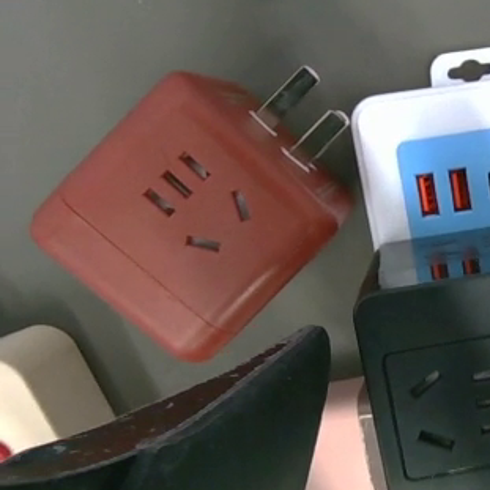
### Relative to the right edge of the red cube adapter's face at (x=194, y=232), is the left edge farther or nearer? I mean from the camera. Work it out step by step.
Normal (right, down, forward): [-0.26, 0.19, -0.95]
Result: Farther.

